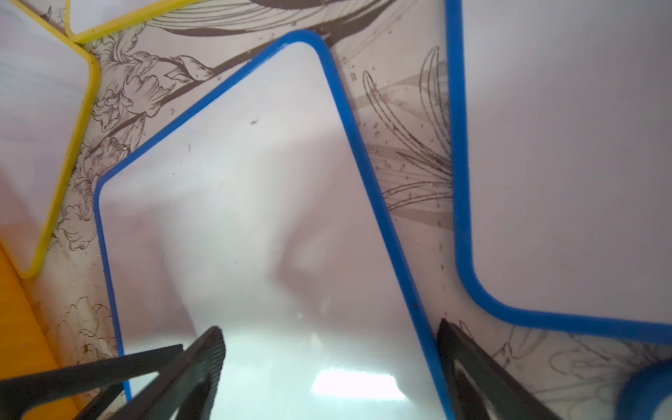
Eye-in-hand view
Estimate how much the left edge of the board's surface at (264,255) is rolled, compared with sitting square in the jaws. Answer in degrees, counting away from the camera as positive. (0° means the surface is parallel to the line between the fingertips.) 21
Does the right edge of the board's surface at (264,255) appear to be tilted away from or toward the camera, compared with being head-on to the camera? toward
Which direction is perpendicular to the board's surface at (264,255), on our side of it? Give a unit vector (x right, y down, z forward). [-0.34, -0.01, -0.94]
